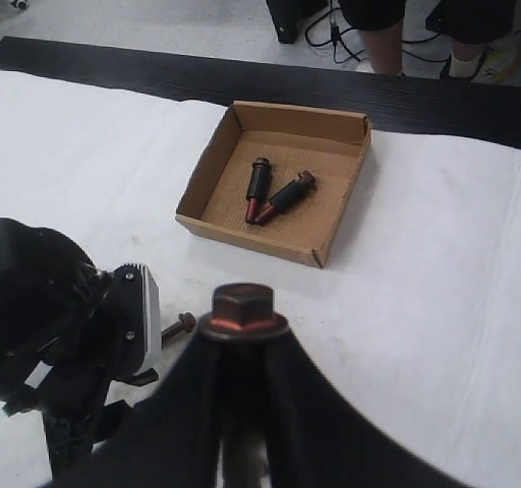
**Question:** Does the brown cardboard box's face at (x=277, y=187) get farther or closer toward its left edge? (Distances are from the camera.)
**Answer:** Farther.

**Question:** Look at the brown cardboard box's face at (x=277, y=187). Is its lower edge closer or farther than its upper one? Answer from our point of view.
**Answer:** Closer.

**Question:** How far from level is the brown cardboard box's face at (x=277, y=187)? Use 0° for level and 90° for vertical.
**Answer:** 0°.

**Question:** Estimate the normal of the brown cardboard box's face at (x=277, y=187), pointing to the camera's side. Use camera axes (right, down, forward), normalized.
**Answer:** (-0.29, -0.43, -0.86)

